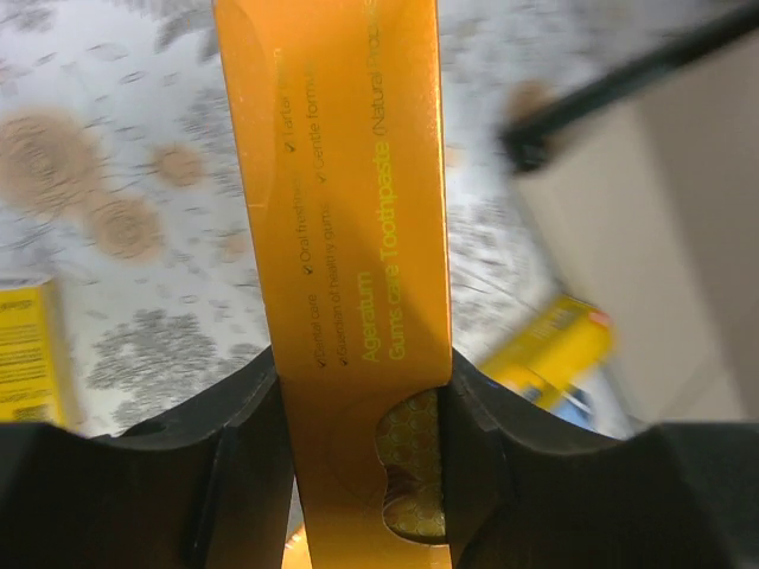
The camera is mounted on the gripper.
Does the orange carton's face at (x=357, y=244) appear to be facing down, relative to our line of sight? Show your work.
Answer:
Normal (right, down, forward): (0.01, 0.30, -0.95)
Result: yes
